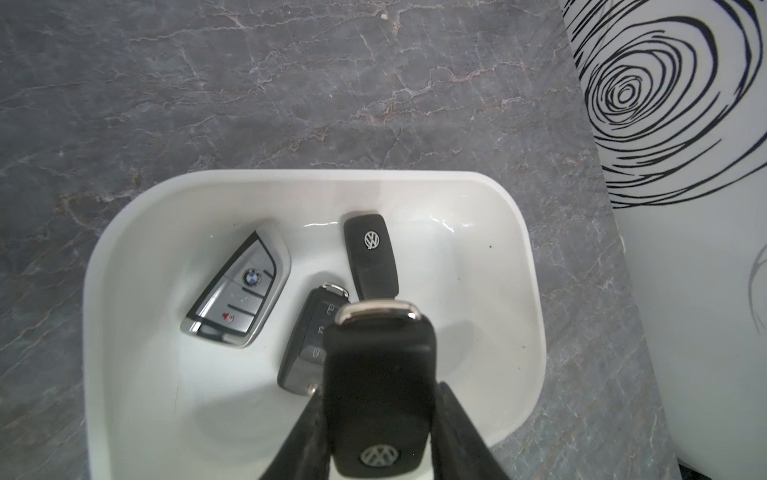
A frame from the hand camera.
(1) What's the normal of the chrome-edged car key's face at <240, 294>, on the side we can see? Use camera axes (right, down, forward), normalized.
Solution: x=0.39, y=-0.14, z=-0.91
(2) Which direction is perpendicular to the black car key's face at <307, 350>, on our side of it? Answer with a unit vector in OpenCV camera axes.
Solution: x=0.37, y=-0.14, z=-0.92
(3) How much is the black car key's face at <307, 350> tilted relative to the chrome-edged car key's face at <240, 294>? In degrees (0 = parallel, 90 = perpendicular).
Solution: 1°
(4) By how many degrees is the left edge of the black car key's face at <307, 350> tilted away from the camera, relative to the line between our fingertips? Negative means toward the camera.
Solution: -21
